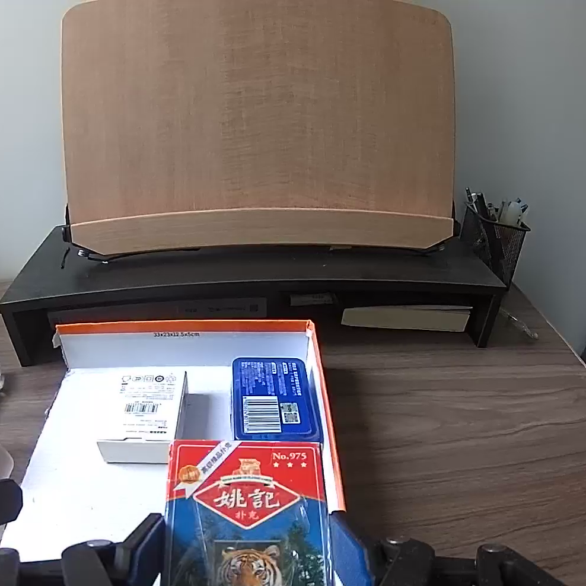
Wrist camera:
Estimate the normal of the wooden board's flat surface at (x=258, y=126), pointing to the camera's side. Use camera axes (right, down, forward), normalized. x=0.14, y=0.25, z=-0.96
